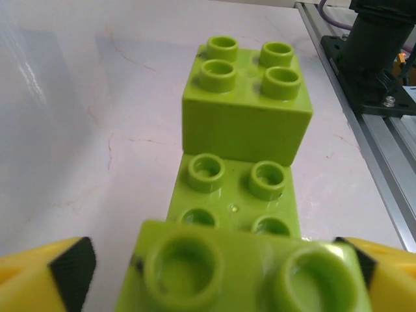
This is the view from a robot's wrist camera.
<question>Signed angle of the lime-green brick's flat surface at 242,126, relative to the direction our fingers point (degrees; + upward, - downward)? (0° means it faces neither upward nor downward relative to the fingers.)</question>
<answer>-16</answer>
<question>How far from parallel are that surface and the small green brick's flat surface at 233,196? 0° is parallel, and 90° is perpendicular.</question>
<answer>82°.</answer>
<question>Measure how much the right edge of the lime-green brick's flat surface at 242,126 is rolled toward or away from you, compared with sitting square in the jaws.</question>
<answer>7° toward me.</answer>
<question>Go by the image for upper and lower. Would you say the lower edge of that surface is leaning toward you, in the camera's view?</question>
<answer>No.</answer>
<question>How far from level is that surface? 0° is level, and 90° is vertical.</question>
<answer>86°.</answer>
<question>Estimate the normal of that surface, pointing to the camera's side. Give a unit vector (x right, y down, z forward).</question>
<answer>[-0.13, 0.67, -0.73]</answer>
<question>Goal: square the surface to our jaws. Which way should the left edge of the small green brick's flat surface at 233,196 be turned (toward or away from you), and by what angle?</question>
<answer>Turn it 4° away from me.</answer>
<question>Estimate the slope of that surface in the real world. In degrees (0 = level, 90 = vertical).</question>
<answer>4°.</answer>
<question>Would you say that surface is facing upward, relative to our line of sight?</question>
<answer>Yes.</answer>
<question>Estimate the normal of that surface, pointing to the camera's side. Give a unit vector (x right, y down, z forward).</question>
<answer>[0.05, -0.64, -0.77]</answer>
